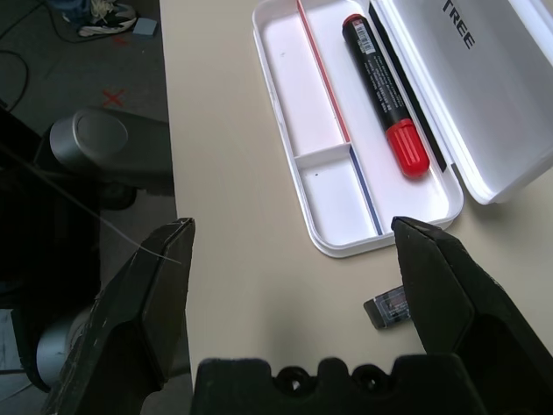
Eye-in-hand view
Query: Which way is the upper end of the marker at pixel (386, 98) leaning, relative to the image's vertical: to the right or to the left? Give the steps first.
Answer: Ends: upper (349, 16); lower (420, 177)
Result: Left.
